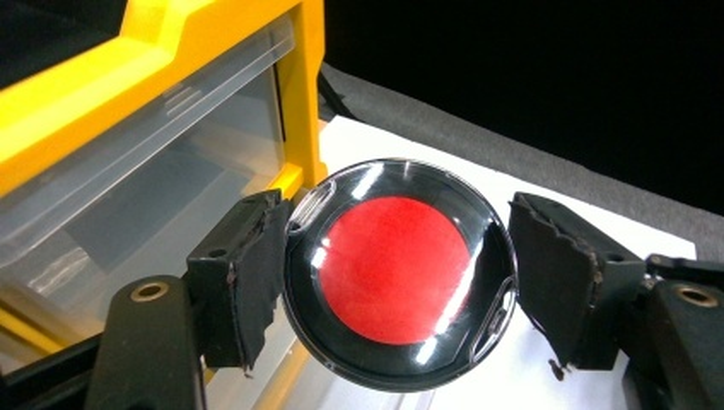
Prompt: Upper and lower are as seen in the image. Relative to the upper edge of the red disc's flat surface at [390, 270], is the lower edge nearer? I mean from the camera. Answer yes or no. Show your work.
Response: Normal (right, down, forward): [0.04, -0.43, -0.90]
Result: Yes.

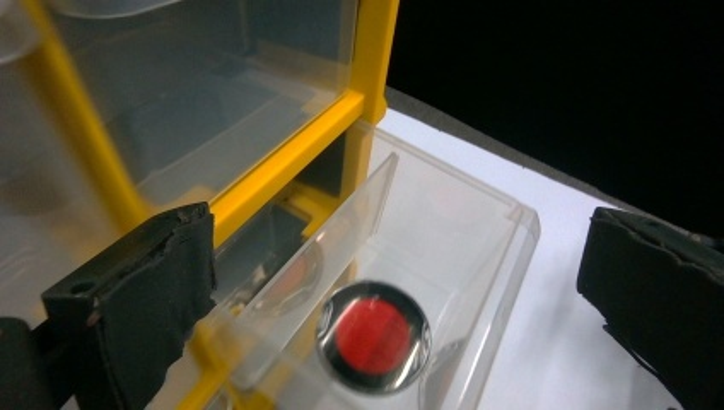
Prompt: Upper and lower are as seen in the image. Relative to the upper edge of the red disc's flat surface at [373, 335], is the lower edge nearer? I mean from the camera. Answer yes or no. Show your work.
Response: Normal (right, down, forward): [0.07, -0.64, -0.76]
Result: Yes.

